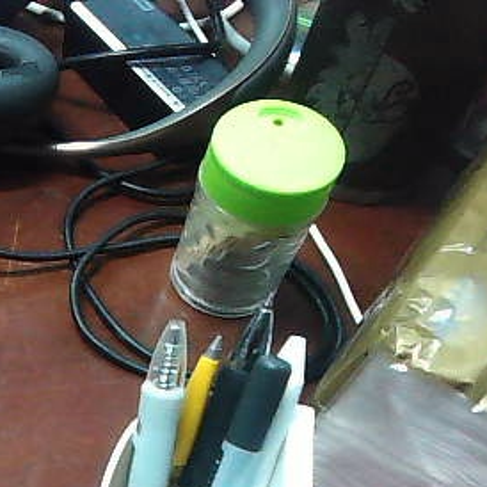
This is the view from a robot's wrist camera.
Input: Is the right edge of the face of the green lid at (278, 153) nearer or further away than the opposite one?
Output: further away
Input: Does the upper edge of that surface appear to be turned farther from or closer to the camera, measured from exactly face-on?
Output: farther from the camera
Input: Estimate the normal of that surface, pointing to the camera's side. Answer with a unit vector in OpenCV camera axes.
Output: [0.26, -0.66, -0.70]
